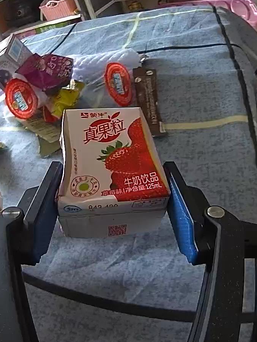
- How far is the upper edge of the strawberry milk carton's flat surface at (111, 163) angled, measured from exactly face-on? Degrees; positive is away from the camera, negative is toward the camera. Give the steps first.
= Normal (right, down, forward): (0.05, -0.62, -0.79)
Result: 40
